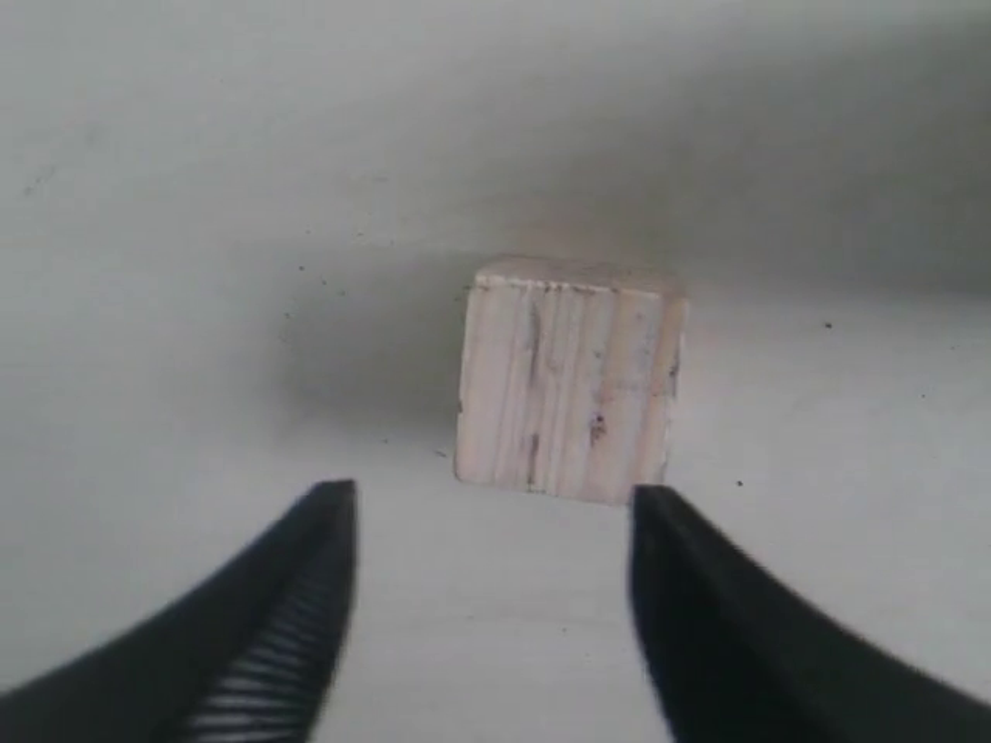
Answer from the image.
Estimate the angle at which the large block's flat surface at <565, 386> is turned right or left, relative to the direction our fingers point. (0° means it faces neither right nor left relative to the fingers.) 9 degrees left.
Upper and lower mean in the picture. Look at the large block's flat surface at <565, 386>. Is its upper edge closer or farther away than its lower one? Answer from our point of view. Closer.
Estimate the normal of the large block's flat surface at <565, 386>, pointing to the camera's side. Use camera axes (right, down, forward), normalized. x=-0.14, y=0.21, z=-0.97
